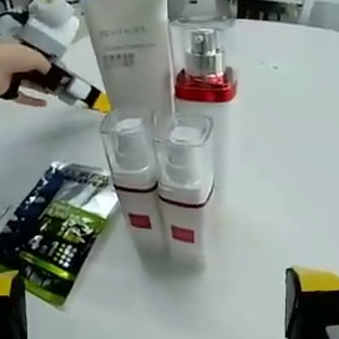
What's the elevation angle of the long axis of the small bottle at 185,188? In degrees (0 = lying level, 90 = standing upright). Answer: 81°
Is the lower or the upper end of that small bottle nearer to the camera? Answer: upper
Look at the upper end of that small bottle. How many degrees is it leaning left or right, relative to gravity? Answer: right by 2°
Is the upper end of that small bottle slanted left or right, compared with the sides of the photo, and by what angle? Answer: left by 1°
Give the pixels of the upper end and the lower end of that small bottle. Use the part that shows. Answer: 183,114 and 186,261
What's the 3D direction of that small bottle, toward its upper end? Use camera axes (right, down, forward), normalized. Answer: [-0.05, -0.83, -0.55]
